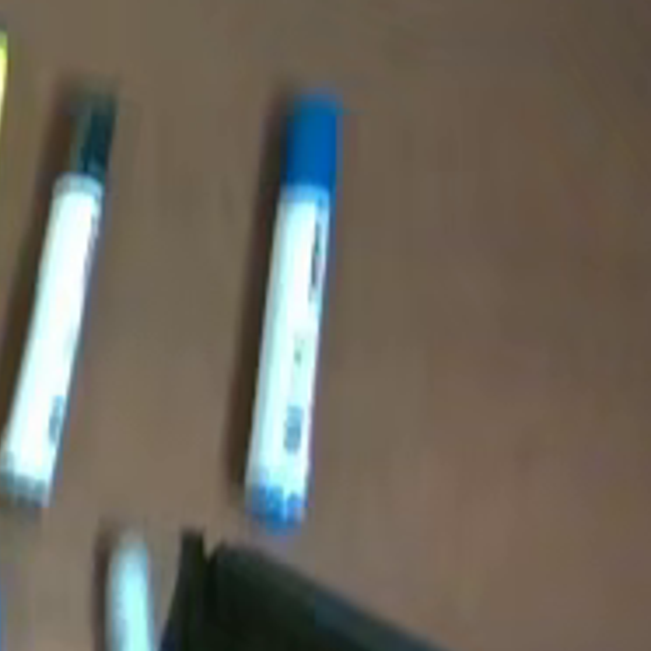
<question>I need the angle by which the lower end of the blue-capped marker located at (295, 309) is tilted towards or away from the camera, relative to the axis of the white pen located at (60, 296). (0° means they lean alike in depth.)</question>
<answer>1 degree away</answer>
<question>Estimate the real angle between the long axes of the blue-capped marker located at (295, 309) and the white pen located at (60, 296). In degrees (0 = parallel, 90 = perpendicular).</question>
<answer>1 degree</answer>
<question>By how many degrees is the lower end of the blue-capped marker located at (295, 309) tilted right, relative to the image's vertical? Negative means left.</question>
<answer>-7</answer>
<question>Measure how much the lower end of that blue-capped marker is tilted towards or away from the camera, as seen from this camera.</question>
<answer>23 degrees towards</answer>
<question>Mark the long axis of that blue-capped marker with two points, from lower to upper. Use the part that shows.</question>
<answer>(269, 524) and (319, 95)</answer>
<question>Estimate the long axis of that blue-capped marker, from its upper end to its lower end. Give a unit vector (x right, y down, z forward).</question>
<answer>[-0.11, 0.92, -0.37]</answer>
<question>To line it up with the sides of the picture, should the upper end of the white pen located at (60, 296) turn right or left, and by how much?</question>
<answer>turn it 11 degrees left</answer>
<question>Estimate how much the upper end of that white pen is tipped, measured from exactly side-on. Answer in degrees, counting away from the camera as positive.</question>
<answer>23</answer>
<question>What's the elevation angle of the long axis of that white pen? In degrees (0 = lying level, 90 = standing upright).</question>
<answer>1 degree</answer>
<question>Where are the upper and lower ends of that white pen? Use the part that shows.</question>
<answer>(100, 92) and (20, 501)</answer>
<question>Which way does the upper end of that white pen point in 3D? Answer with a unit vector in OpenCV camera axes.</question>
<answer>[0.10, -0.92, 0.39]</answer>
